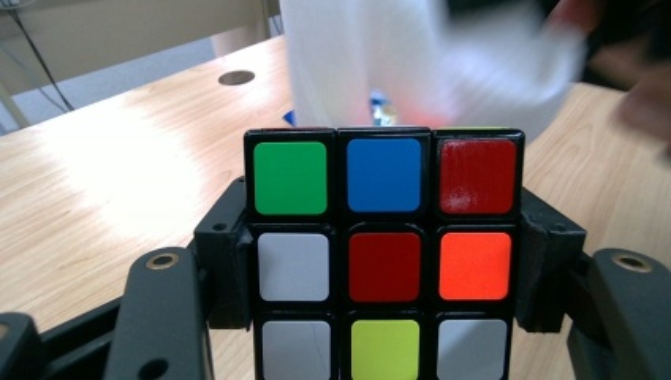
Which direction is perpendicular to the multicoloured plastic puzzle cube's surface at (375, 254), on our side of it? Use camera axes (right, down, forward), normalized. x=-0.03, y=0.07, z=-1.00
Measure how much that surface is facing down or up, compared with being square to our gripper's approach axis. Up by 14 degrees
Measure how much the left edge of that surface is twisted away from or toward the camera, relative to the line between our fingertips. Away from the camera by 2 degrees
